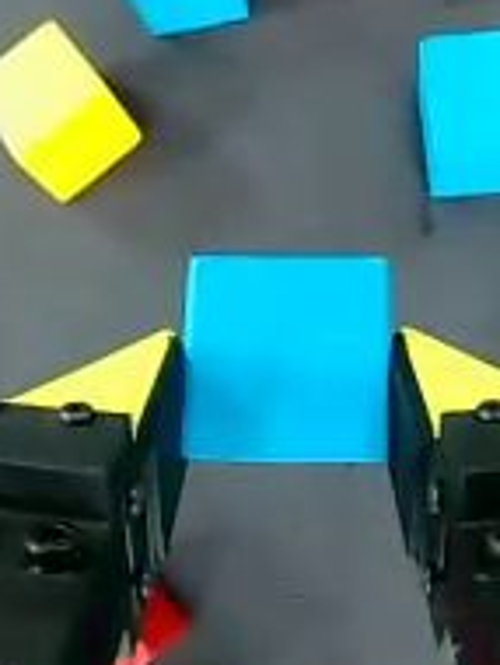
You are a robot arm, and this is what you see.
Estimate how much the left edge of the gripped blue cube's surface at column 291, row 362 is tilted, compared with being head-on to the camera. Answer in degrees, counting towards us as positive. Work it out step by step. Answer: Normal (right, down, forward): x=-0.07, y=-0.08, z=-0.99
Result: -1
